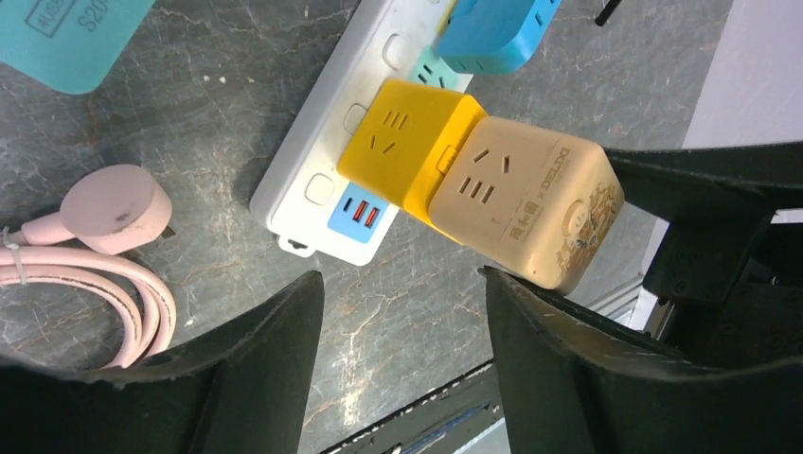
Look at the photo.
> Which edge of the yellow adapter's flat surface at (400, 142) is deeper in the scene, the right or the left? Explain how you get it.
Normal (right, down, forward): (-0.59, -0.33, -0.73)
Result: Left.
